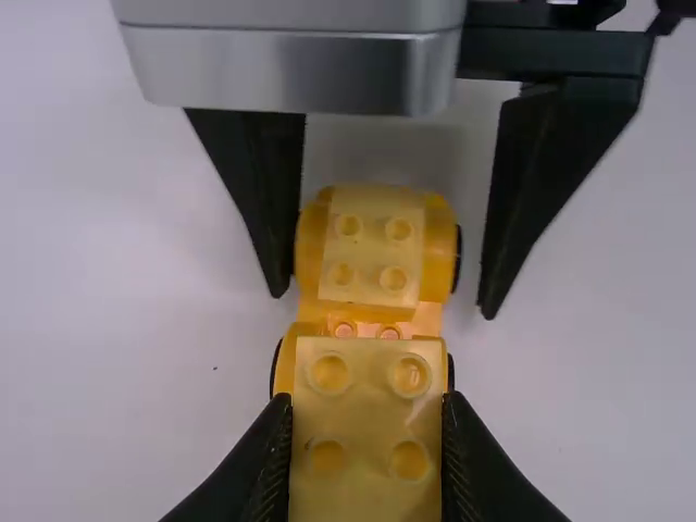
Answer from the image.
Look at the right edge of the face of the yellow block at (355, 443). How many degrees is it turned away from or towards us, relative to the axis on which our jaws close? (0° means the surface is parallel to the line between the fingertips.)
2° towards us.

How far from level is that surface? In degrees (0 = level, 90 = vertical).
2°.

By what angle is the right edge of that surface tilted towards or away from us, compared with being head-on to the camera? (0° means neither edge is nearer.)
2° towards us.

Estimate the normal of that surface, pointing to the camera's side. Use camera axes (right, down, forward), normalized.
x=-0.05, y=-0.26, z=-0.97

